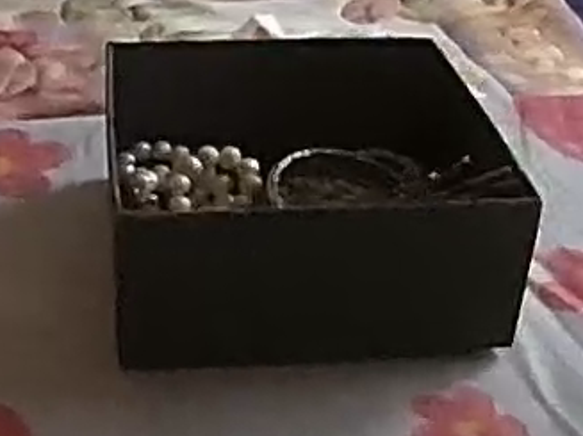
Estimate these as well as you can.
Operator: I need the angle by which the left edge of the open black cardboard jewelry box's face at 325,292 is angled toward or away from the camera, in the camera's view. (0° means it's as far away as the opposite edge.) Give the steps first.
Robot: Normal (right, down, forward): x=0.16, y=0.53, z=-0.83
Result: 13 deg toward
